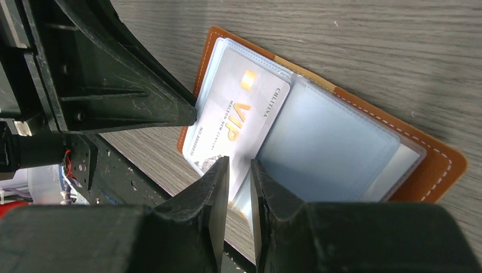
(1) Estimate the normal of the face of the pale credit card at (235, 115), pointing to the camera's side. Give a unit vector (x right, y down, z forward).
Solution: [-0.64, 0.06, -0.77]
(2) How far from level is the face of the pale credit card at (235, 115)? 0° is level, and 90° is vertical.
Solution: 1 deg
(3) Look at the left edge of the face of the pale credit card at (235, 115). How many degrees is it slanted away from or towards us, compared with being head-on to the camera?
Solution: away by 41 deg
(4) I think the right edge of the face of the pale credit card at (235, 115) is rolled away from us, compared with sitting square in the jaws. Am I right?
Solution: no
